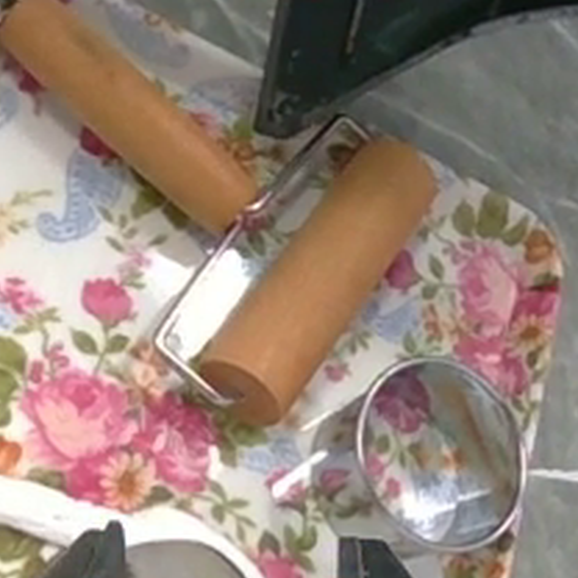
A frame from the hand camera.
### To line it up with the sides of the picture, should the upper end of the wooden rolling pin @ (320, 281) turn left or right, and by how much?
turn it 35° left

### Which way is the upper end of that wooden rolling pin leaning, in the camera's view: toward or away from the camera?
away from the camera

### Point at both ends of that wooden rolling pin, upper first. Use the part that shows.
(412, 148) and (230, 411)

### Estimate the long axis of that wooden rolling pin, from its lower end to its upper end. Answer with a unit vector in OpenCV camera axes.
[0.49, -0.69, 0.54]

